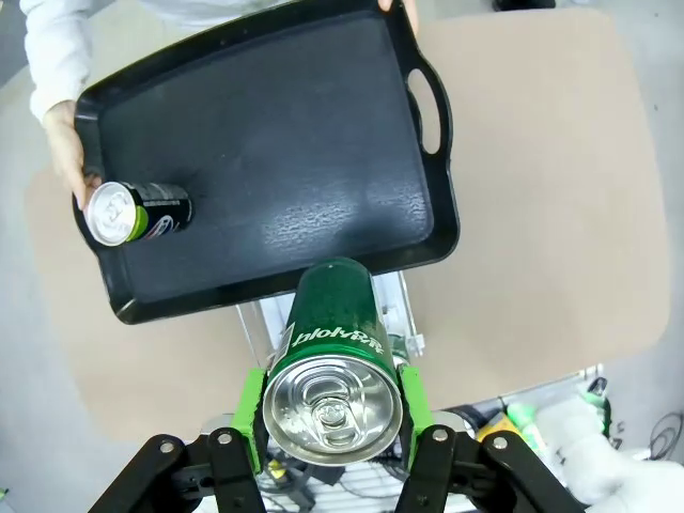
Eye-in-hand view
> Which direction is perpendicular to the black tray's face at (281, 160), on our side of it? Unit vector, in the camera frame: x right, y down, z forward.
(-0.09, 0.16, -0.98)
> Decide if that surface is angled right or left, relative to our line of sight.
Left
